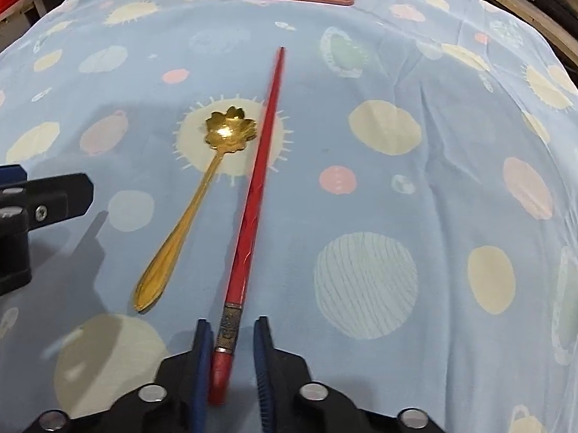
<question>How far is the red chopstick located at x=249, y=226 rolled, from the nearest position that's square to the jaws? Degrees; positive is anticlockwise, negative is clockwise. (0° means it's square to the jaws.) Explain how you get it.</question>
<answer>Ends: upper x=282, y=47; lower x=213, y=405
Axis, lower to upper (right, down, forward): [0.10, -0.82, 0.56]
Fingers: [-0.16, -0.16, 0.97]
Result: -14</answer>
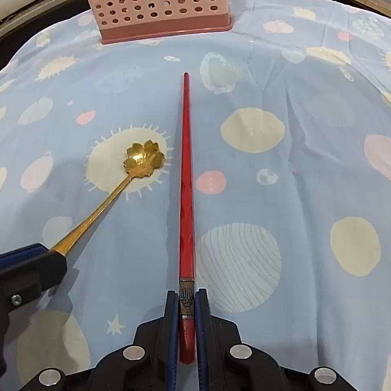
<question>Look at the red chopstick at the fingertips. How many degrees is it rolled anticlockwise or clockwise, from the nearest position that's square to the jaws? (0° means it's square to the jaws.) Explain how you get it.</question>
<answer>Ends: upper x=186, y=73; lower x=187, y=363
Axis, lower to upper (right, down, forward): [-0.02, -0.80, 0.60]
Fingers: [-0.03, -0.12, 0.99]
Result: 1 degree anticlockwise</answer>
